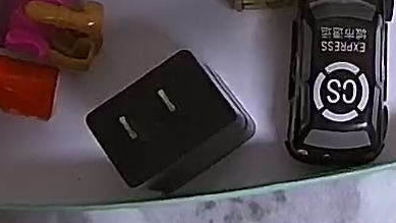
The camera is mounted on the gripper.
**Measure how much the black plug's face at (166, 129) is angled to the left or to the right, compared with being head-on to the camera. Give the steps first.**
Normal (right, down, forward): x=-0.04, y=-0.01, z=-1.00
Result: 5 deg left

